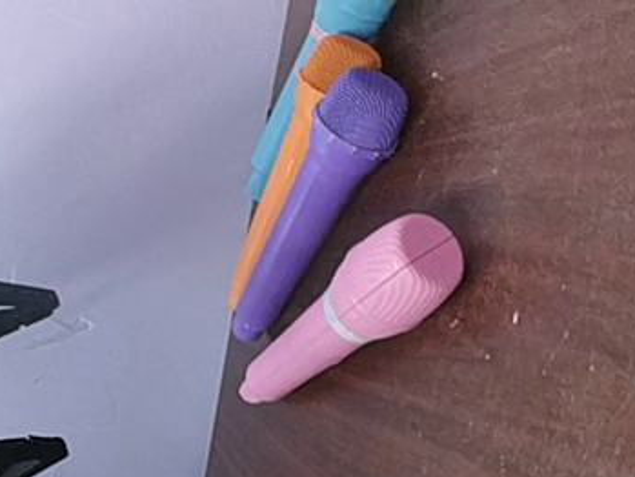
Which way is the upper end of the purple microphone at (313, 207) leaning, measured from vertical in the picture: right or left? Right
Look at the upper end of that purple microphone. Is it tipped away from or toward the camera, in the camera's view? Toward the camera
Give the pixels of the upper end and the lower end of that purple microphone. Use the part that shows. (386, 75) and (242, 340)
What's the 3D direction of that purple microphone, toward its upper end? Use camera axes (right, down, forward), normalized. (0.37, -0.64, -0.68)
